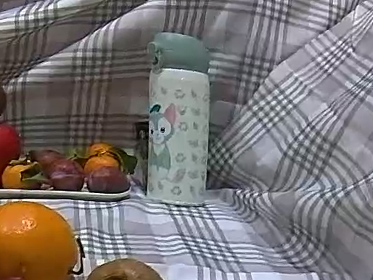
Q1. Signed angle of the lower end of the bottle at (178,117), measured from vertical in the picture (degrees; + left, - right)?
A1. 3

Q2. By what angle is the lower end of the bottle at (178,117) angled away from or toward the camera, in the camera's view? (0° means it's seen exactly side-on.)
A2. Toward by 2 deg.

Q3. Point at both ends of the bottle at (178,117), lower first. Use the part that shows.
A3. (172,203) and (180,33)

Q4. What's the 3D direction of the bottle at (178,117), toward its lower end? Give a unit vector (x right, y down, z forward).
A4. [-0.10, 0.99, 0.00]

